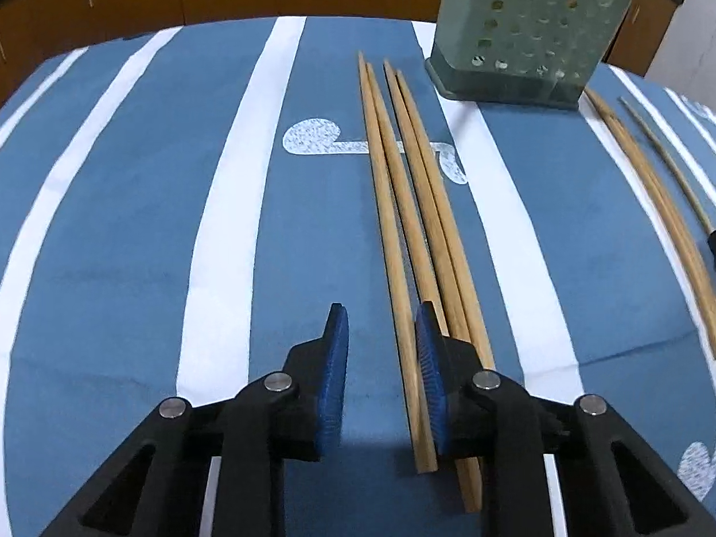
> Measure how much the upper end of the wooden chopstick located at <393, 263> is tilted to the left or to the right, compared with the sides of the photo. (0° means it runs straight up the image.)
9 degrees left
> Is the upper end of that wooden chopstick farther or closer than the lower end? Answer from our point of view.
farther
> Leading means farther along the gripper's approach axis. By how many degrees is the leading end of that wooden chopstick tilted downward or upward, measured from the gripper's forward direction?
38 degrees up
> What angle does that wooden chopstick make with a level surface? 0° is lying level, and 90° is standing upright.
0 degrees
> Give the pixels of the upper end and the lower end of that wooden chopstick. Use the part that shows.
<360, 53> and <425, 472>
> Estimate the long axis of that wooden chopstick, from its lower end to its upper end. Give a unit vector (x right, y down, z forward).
[-0.08, -0.87, 0.49]
